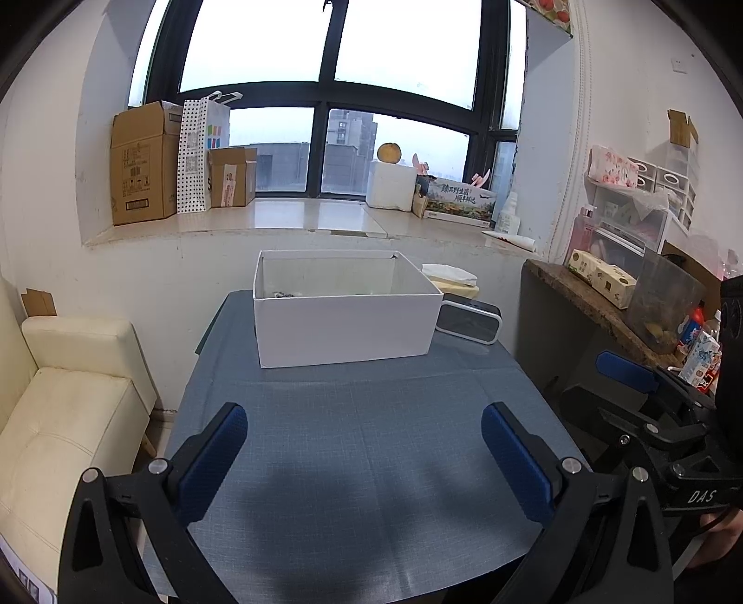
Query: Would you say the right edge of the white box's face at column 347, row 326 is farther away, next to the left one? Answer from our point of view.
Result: yes
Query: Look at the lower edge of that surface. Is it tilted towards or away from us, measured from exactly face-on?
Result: away from us
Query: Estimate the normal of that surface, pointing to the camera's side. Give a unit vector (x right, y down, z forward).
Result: (0.29, 0.49, -0.82)
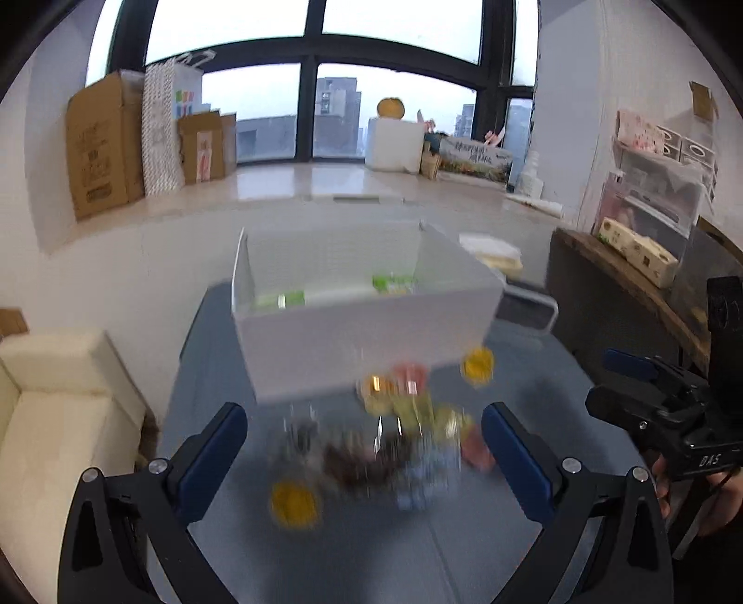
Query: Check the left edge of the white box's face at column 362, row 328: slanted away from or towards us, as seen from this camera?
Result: towards us
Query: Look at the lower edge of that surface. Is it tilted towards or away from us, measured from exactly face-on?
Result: away from us
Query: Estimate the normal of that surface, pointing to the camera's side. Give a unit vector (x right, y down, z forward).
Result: (0.33, 0.57, -0.76)
